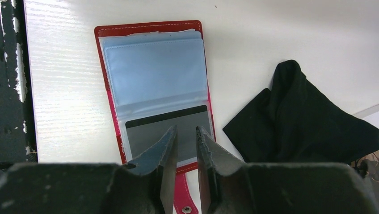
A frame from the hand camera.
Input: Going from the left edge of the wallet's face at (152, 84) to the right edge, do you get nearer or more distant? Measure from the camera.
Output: more distant
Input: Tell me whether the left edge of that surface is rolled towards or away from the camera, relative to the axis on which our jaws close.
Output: towards
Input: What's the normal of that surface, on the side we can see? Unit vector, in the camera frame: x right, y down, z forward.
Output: [0.33, 0.10, -0.94]
